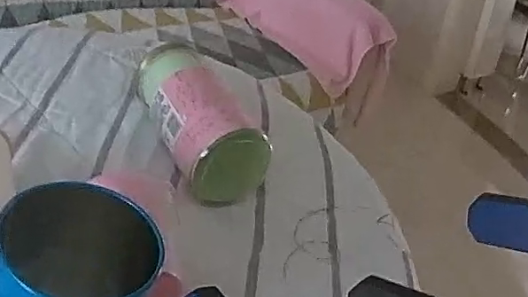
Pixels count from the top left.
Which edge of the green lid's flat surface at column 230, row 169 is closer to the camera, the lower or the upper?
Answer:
Upper.
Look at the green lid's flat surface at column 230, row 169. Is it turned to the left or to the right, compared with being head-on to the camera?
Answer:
Right.
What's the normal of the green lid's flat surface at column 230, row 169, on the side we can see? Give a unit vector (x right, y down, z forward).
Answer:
(0.47, 0.54, -0.70)
